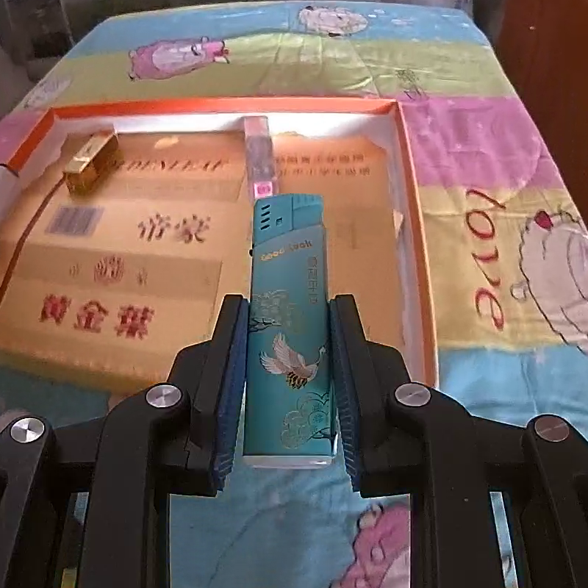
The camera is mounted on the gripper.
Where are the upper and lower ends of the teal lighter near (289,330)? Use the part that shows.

(291,194) and (288,465)

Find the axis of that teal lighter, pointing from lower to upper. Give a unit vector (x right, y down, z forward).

x=0.00, y=-0.87, z=0.50

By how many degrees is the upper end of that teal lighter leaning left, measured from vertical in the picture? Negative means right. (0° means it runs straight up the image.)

-1

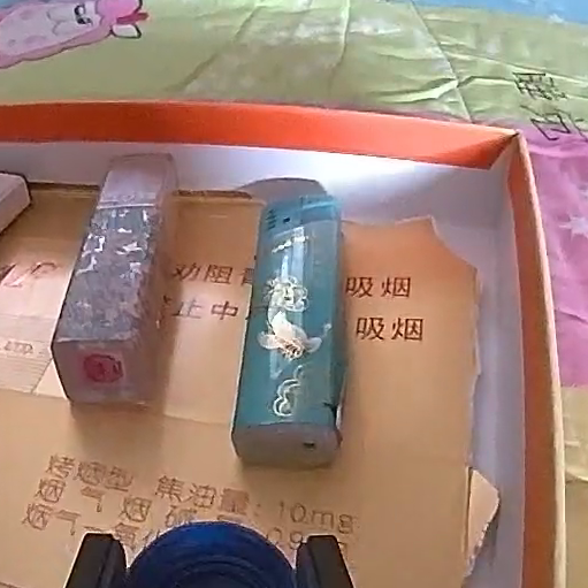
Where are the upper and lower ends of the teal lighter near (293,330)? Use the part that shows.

(305,193) and (279,467)

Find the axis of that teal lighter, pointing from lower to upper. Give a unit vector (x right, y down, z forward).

x=0.06, y=-0.67, z=0.74

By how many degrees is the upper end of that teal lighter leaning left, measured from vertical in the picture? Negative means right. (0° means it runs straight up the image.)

-5

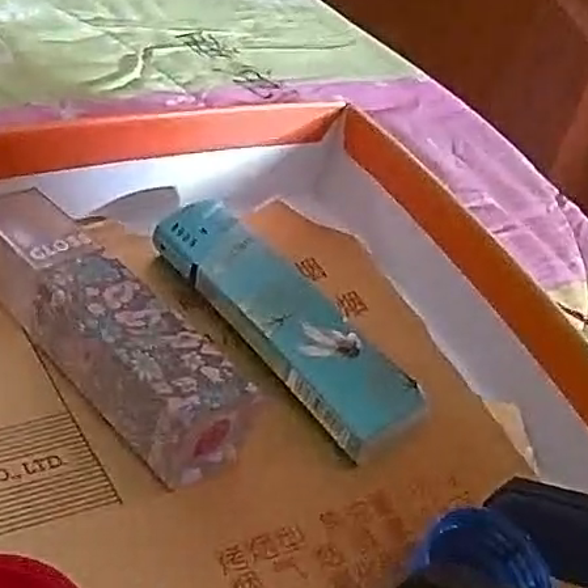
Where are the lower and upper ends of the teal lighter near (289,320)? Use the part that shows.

(399,439) and (174,207)

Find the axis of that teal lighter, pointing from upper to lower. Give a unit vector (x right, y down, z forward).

x=0.63, y=0.61, z=-0.47

